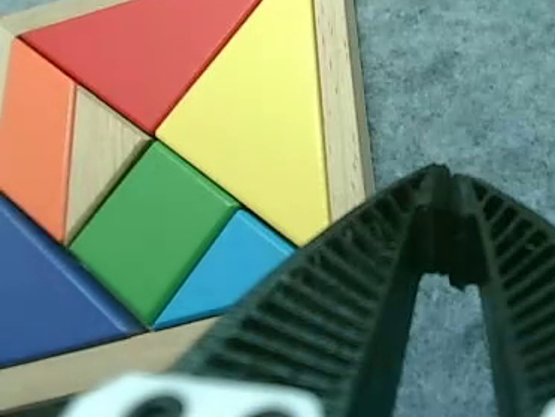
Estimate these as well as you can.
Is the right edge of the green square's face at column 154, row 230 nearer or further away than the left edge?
Nearer
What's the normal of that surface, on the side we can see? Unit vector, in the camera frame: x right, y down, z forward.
(-0.49, -0.21, -0.85)
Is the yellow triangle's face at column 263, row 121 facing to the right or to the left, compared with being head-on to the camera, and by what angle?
Left by 31°
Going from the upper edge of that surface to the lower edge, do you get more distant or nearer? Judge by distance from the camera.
Nearer
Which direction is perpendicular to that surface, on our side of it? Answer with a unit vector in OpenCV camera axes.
(-0.47, -0.23, -0.85)
